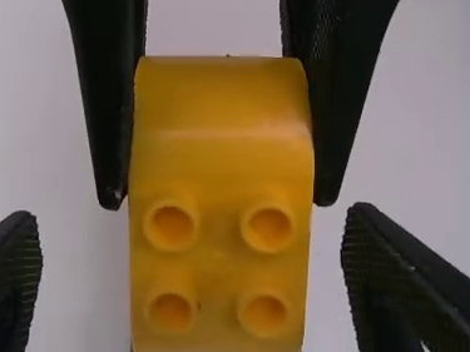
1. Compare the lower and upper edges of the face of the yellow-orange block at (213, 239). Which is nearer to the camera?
upper
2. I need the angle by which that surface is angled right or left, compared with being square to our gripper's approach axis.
0°
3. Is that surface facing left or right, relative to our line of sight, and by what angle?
right by 3°
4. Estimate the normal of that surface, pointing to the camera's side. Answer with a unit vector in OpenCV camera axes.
x=0.09, y=0.36, z=-0.93
